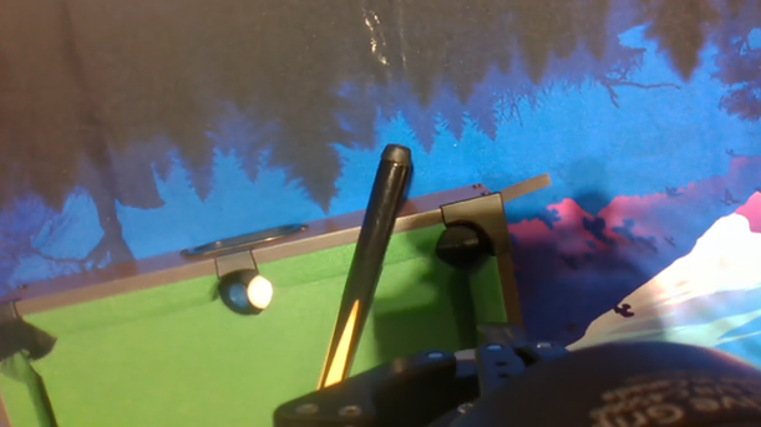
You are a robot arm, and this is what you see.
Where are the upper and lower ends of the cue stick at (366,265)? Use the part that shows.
(400,146) and (331,392)
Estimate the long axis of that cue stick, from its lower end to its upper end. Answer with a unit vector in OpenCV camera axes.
[0.26, -0.95, -0.19]
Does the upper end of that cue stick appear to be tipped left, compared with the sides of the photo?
no
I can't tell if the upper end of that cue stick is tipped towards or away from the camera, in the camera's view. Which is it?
towards
